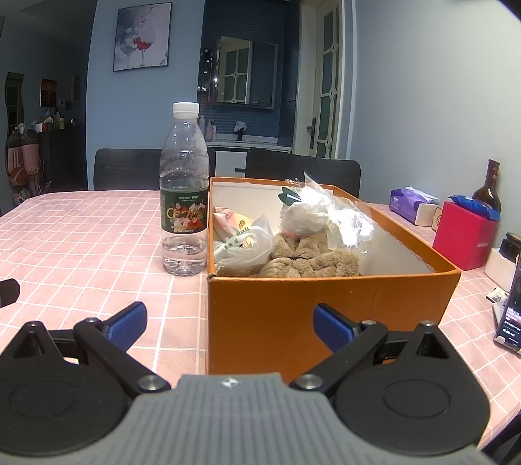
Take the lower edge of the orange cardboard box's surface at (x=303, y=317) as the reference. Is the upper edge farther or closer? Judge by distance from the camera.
Closer
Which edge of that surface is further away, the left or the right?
The right edge
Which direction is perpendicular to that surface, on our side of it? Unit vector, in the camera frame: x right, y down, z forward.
[0.17, 0.35, -0.92]
